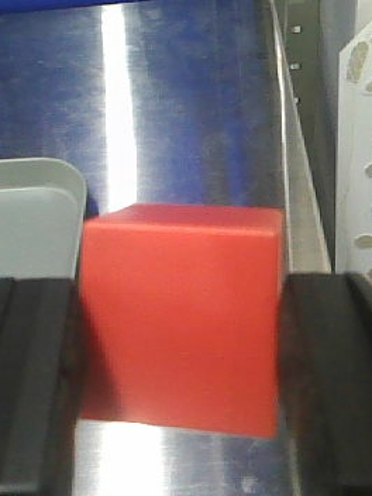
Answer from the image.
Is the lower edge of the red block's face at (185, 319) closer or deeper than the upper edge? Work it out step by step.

Normal (right, down, forward): [-0.14, 0.27, -0.95]
Result: Deeper.

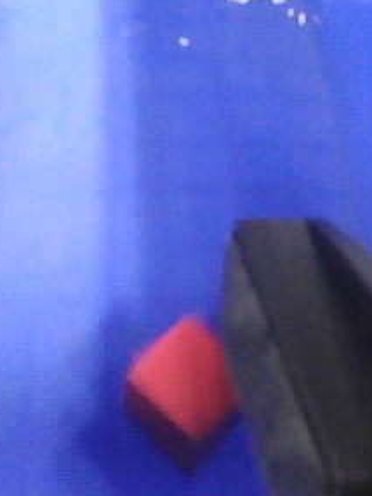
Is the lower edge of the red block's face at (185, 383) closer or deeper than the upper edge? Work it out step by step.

Normal (right, down, forward): [0.09, -0.64, -0.77]
Result: Closer.

